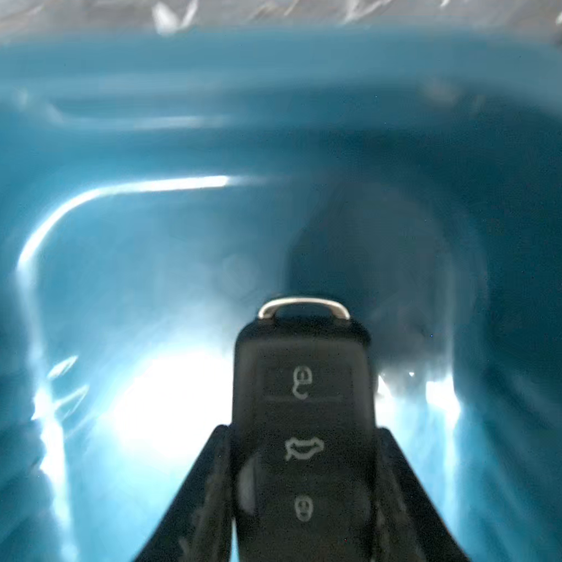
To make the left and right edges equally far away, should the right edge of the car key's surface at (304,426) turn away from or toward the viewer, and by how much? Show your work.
Normal (right, down, forward): [-0.08, -0.19, -0.98]
Result: Turn it 1° away from the viewer
